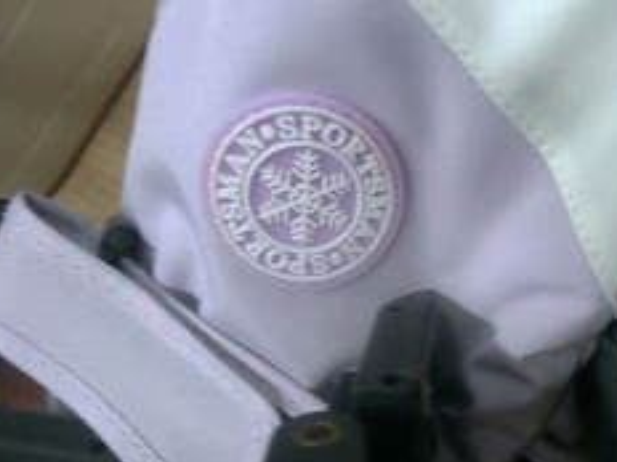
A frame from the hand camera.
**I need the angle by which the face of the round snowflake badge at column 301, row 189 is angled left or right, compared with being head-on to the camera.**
18 deg left

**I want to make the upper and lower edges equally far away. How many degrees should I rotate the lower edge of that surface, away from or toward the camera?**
Turn it 10 deg toward the camera

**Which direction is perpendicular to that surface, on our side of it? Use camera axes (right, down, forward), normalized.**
x=-0.29, y=0.22, z=-0.93

